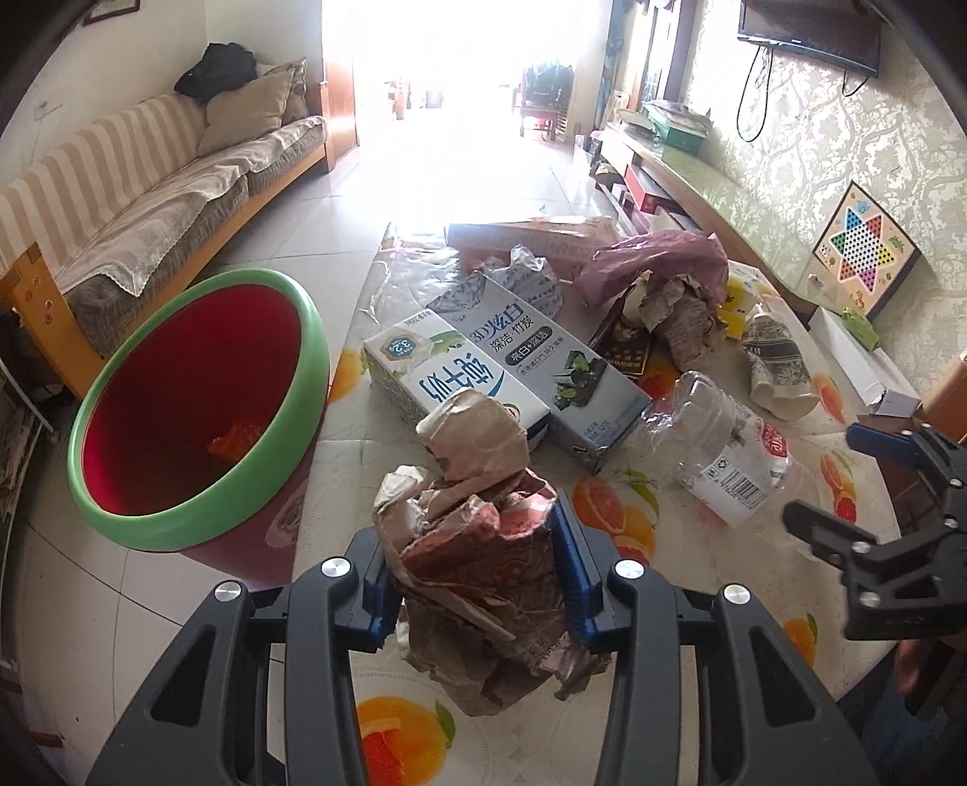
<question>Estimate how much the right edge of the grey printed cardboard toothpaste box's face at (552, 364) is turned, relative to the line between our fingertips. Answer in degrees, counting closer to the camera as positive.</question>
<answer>7</answer>
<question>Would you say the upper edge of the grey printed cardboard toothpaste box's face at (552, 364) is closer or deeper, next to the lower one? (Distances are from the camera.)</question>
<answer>deeper</answer>
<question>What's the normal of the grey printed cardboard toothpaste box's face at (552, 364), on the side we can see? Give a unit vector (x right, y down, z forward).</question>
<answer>x=-0.11, y=-0.50, z=-0.86</answer>
